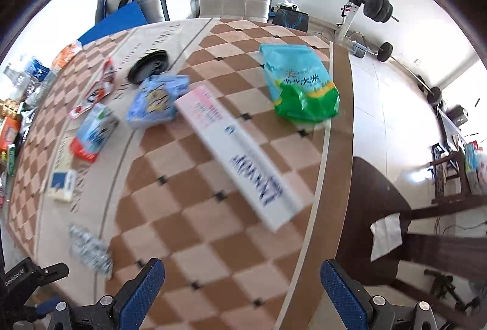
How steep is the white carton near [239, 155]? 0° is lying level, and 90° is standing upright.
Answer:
2 degrees
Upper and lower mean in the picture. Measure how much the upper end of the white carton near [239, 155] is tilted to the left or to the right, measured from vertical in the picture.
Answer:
Left by 38 degrees
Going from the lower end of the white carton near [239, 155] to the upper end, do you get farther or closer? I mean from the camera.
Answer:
Farther
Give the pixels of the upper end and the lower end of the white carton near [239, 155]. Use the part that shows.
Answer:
[187, 91] and [288, 222]
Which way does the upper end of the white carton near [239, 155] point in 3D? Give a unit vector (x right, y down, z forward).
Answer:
(-0.57, -0.77, 0.28)
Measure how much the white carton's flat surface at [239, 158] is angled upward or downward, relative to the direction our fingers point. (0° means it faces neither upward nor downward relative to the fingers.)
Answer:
Up by 21 degrees
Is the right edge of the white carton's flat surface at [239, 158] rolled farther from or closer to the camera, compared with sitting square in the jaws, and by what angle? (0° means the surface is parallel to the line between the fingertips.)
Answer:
Closer by 1 degree
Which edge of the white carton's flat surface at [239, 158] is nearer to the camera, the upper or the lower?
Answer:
Lower
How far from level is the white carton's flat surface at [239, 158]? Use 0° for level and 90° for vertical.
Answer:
2 degrees
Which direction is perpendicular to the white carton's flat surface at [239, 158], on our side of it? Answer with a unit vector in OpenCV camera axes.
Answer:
(-0.01, -0.33, -0.94)
